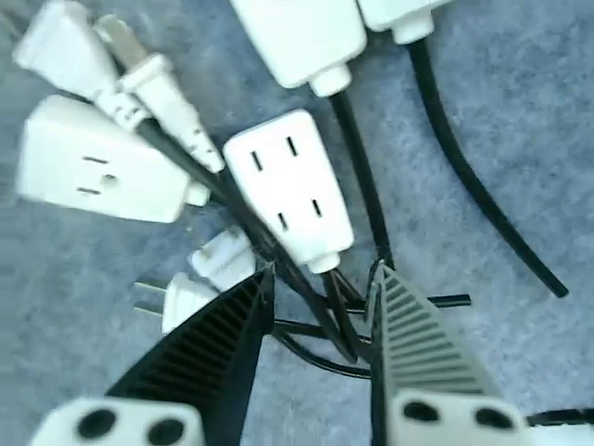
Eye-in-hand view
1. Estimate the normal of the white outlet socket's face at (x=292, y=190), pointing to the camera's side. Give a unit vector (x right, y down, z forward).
[0.02, 0.43, -0.90]
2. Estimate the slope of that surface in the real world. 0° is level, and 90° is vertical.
7°
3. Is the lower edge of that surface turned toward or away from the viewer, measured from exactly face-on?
Away from the viewer
